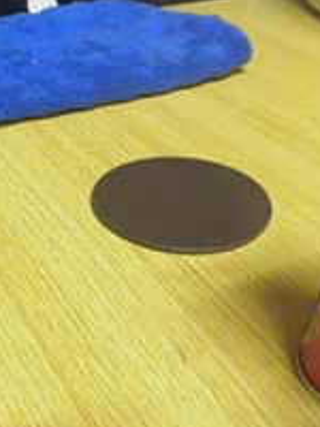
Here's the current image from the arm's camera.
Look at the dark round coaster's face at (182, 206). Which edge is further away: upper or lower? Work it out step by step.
Normal (right, down, forward): (0.10, -0.83, -0.55)
Result: Upper
